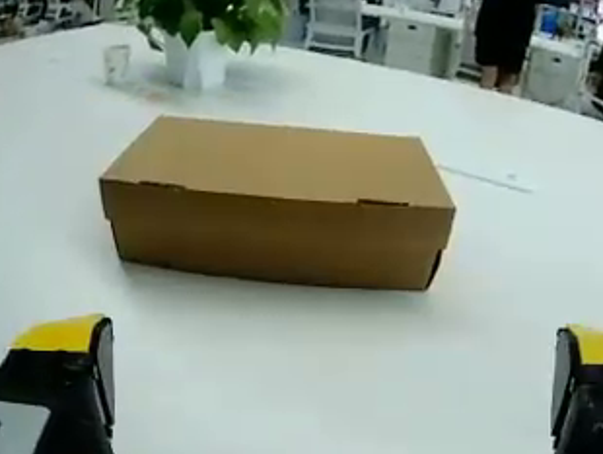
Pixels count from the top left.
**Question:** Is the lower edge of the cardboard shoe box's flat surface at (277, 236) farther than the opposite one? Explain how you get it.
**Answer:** Normal (right, down, forward): [-0.06, 0.59, -0.80]
Result: Yes

